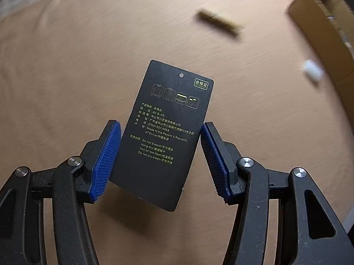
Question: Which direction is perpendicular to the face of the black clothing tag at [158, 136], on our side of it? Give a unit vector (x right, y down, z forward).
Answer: x=0.08, y=0.01, z=-1.00

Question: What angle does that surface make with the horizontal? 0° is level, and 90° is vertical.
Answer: 11 degrees.

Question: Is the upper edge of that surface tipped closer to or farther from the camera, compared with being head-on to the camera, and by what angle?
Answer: 2 degrees closer to the camera.

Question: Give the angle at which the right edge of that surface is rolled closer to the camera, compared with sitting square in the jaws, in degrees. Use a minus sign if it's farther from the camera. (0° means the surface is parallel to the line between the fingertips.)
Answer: 1

